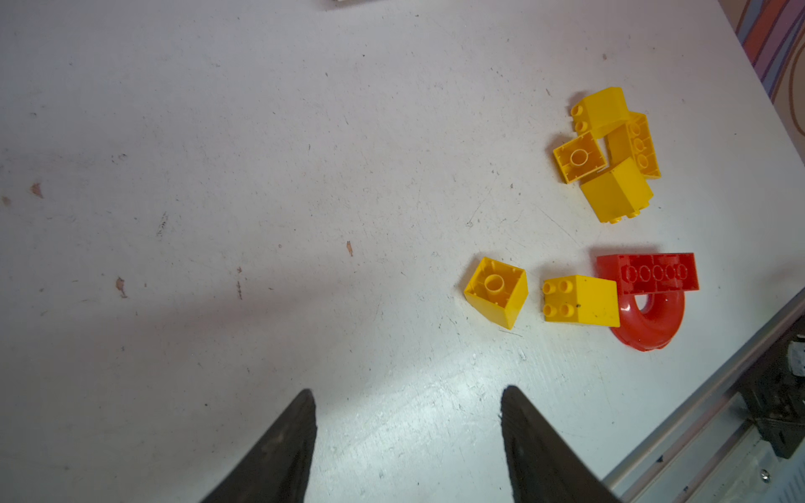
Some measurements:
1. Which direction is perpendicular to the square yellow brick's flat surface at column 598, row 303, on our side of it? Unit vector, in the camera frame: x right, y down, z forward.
(0.27, -0.18, -0.95)
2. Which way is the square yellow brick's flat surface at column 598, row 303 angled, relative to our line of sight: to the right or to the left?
Right.
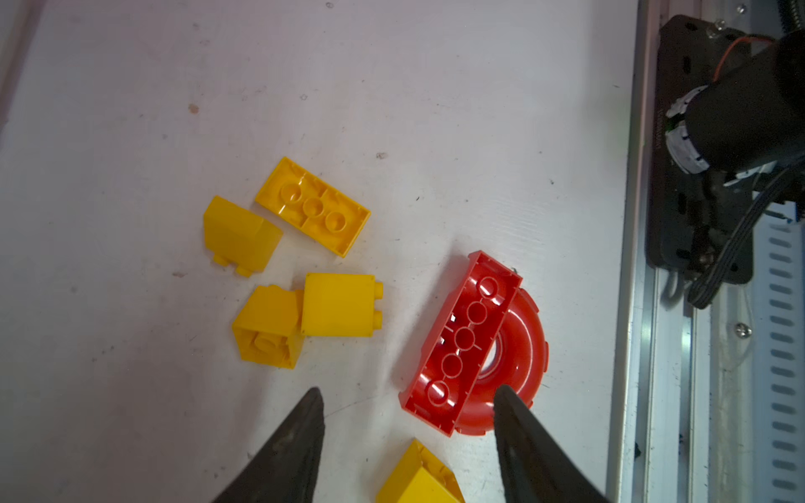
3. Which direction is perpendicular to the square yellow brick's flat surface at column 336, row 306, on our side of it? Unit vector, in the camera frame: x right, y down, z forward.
(0.06, -0.16, -0.98)
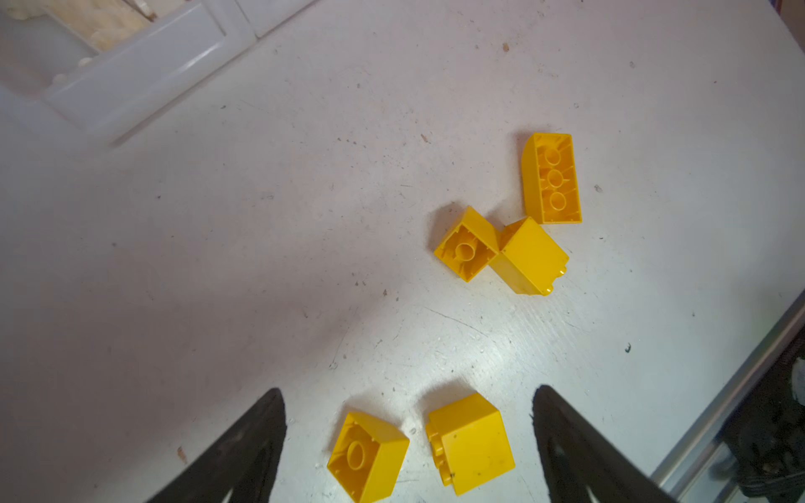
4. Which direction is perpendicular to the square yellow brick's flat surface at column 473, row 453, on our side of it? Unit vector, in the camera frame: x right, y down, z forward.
(0.14, -0.08, -0.99)
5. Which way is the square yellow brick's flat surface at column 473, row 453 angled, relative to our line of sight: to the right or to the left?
Right.
